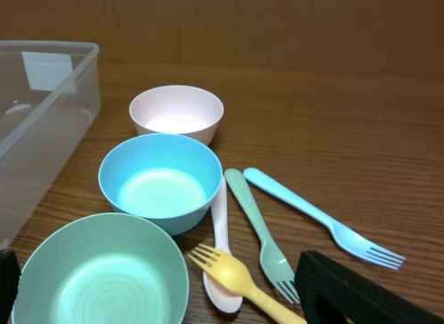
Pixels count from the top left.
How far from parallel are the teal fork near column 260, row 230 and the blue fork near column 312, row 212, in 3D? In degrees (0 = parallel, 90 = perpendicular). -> 30°
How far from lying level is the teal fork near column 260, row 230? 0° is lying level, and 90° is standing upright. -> 1°
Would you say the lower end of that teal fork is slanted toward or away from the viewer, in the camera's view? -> toward the viewer
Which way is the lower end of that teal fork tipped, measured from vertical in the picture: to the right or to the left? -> to the right
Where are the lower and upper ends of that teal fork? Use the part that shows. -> column 294, row 304 and column 231, row 167
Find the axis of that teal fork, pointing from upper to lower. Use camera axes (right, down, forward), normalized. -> (0.27, 0.63, -0.73)
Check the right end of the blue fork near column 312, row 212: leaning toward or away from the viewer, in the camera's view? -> toward the viewer
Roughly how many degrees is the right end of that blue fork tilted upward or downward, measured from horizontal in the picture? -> 34° downward
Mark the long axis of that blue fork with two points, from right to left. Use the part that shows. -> column 397, row 270 and column 246, row 168
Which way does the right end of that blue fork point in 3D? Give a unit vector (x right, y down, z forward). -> (0.71, 0.51, -0.48)
